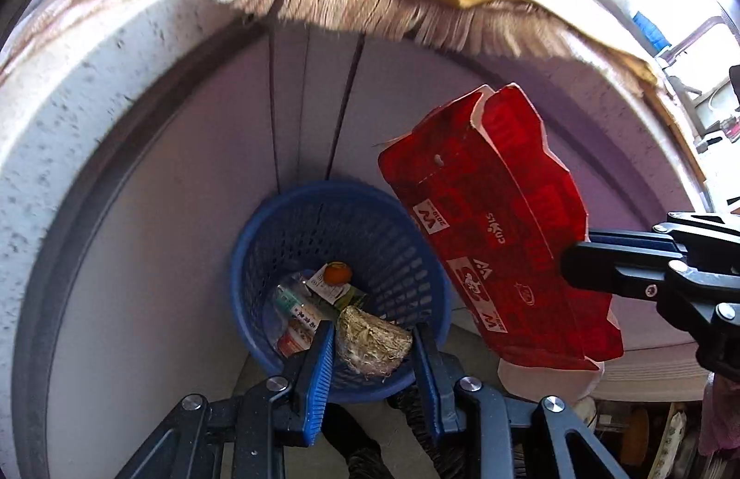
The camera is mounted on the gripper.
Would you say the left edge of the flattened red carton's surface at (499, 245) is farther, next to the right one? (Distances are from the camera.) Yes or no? yes
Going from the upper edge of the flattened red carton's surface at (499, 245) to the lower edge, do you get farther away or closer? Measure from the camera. farther away
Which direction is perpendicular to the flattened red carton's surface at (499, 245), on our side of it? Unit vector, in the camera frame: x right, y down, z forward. x=-0.69, y=0.53, z=-0.49
